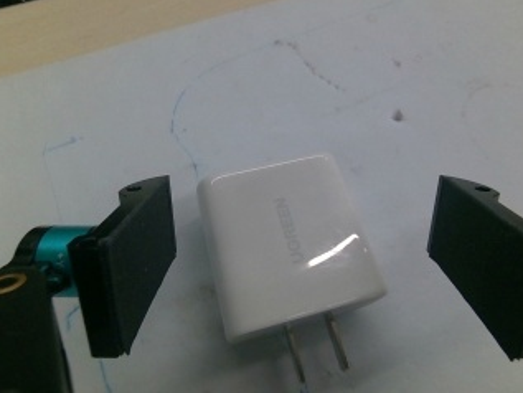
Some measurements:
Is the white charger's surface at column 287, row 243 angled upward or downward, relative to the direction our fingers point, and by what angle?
42 degrees up

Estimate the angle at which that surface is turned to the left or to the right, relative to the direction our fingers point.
4 degrees right

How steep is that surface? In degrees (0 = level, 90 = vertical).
2 degrees

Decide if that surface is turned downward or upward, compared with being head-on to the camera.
up

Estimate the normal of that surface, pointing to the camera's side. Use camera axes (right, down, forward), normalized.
[0.02, -0.42, -0.91]

